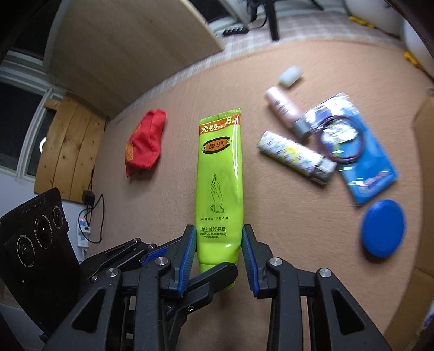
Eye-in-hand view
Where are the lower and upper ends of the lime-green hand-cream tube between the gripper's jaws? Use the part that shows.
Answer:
(217, 273) and (220, 107)
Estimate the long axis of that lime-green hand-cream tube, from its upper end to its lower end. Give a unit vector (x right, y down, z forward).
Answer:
(-0.02, 0.97, -0.24)
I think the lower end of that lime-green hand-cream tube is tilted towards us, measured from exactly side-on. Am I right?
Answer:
yes
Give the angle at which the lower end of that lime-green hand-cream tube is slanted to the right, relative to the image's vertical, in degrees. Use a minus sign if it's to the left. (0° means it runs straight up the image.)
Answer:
-1
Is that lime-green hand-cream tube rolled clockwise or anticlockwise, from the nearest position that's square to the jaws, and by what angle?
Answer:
1 degree clockwise
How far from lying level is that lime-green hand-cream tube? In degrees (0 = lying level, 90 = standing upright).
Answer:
2 degrees
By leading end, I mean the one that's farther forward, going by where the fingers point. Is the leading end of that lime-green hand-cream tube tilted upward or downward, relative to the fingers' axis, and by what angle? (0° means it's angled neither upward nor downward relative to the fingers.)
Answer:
65 degrees upward
